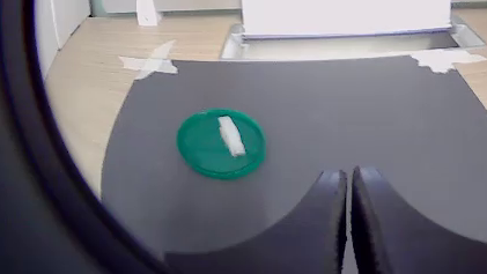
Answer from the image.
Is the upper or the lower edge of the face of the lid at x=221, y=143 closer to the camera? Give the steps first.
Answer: Normal (right, down, forward): [-0.16, -0.68, -0.71]
Result: The lower edge.
